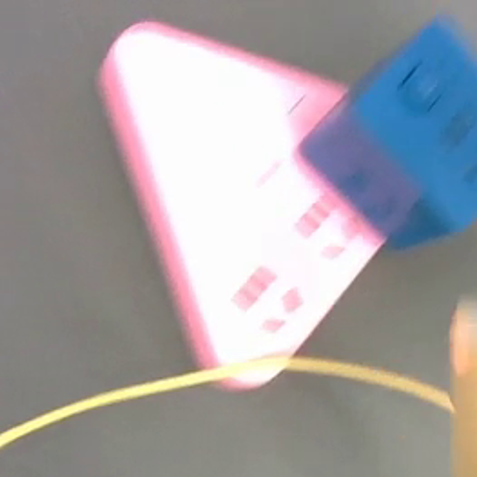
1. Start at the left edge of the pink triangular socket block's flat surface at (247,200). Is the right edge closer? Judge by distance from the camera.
No
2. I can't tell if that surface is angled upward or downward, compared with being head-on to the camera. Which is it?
Up
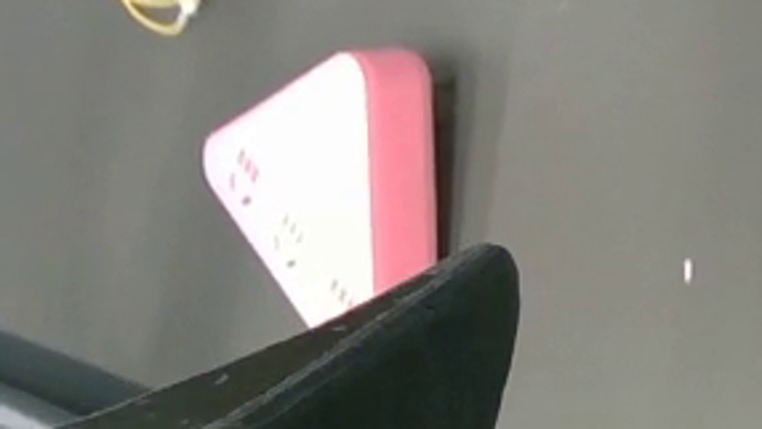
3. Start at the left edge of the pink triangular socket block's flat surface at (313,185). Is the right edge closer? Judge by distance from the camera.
Yes
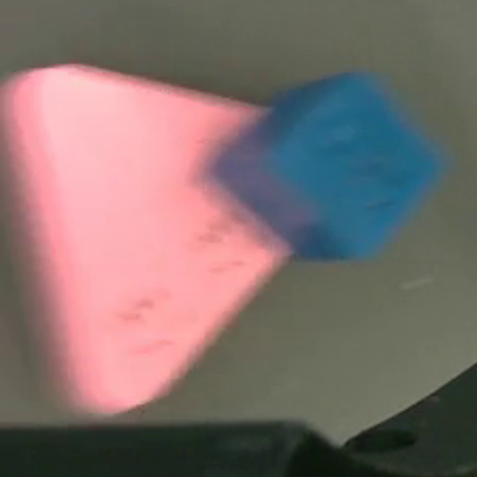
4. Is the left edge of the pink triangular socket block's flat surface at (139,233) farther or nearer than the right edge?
Nearer
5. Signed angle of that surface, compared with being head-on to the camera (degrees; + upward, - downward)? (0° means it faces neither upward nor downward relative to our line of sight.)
1
